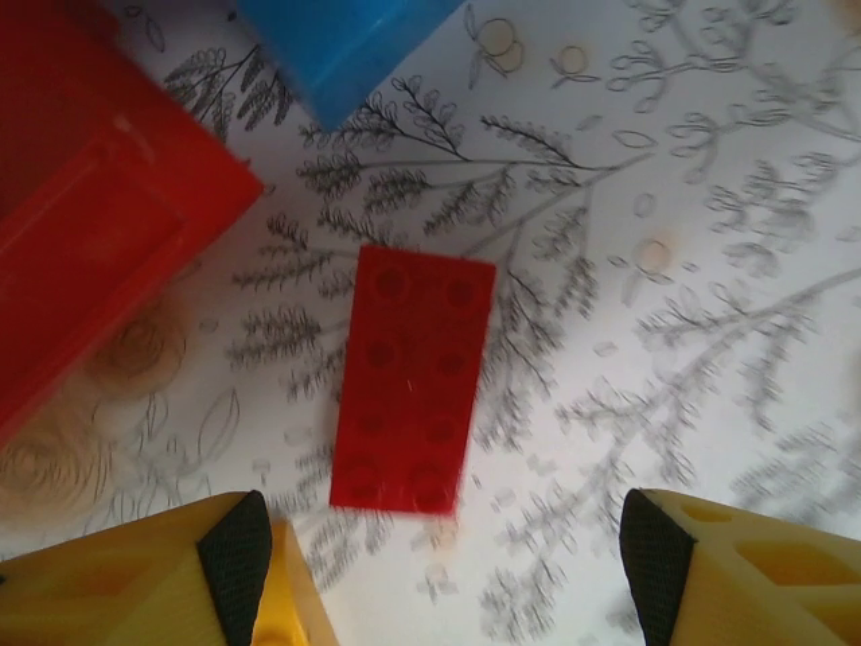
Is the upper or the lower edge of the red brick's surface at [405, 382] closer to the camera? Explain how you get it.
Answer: Normal (right, down, forward): [0.03, 0.16, -0.99]
Result: The upper edge.
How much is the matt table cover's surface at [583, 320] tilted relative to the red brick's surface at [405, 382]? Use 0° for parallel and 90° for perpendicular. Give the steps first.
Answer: Normal (right, down, forward): [0.07, 0.15, -0.99]
Other normal: [0.03, 0.16, -0.99]
Result: 3 deg.
